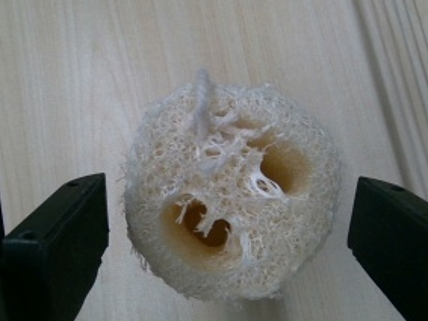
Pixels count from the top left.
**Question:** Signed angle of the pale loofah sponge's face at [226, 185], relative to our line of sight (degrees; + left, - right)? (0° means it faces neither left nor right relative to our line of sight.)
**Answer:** -5

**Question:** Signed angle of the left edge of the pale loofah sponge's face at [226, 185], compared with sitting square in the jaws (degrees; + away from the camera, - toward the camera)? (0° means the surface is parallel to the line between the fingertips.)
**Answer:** 1

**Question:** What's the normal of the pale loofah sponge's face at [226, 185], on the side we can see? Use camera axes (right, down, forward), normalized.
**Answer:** x=0.05, y=0.02, z=-1.00

